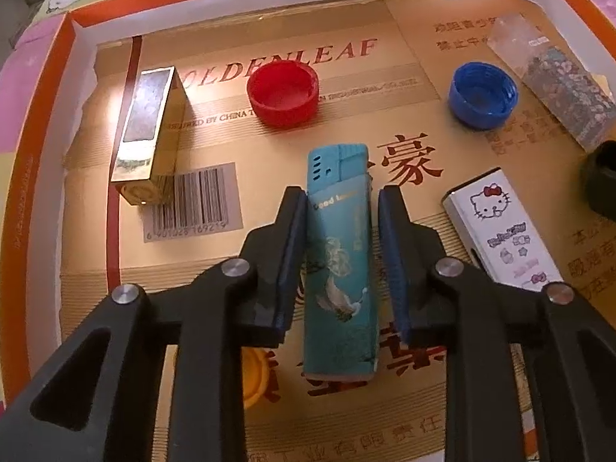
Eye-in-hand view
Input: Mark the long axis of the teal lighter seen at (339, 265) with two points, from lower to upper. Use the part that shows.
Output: (342, 383) and (336, 143)
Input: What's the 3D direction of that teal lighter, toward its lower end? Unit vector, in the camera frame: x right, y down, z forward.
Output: [-0.01, 0.97, -0.25]
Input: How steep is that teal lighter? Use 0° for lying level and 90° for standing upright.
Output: 5 deg.
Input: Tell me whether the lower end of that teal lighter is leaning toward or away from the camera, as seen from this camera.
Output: Toward the camera.
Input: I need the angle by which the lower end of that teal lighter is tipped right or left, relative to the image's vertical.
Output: 1 deg right.
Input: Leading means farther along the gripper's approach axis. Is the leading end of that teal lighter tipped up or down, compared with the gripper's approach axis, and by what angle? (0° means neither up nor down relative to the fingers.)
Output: 40 deg up.
